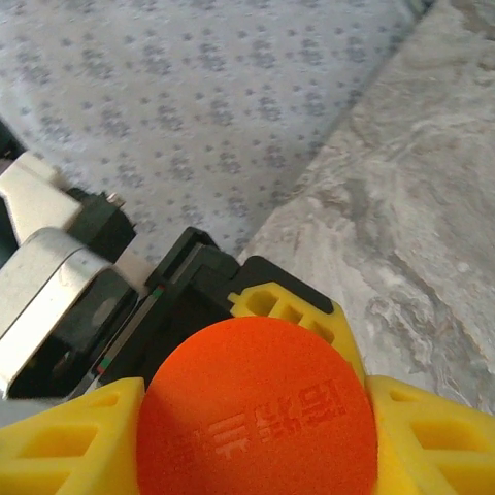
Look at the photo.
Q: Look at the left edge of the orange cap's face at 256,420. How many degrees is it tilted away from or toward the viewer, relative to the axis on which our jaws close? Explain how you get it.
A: Normal (right, down, forward): x=-0.11, y=-0.43, z=-0.90
Line between the fingertips: x=1.00, y=-0.02, z=-0.01
Result: 5 degrees away
